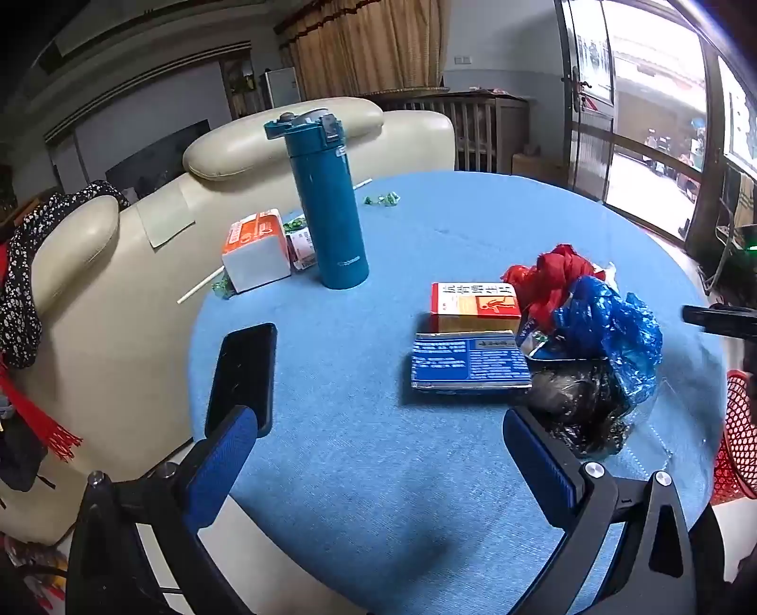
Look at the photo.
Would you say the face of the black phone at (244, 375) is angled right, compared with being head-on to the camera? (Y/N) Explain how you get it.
Normal (right, down, forward): [-0.14, -0.75, -0.65]
Result: N

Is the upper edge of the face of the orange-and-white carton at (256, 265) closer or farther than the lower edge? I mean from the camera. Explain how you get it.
Normal (right, down, forward): [0.37, 0.54, -0.76]
Result: closer

